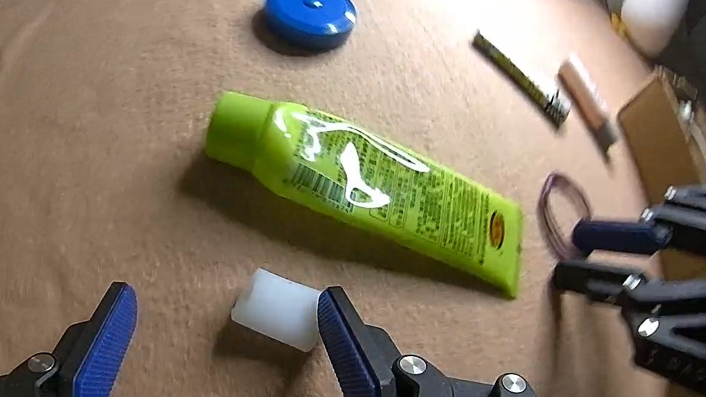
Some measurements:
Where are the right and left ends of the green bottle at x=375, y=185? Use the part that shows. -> x=532, y=259 and x=210, y=119
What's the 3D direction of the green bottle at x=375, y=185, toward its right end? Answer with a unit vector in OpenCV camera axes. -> x=0.88, y=0.35, z=0.31
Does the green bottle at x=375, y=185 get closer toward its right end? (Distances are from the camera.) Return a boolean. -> False
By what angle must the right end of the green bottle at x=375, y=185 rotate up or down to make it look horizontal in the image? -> Turn it up by 23 degrees.
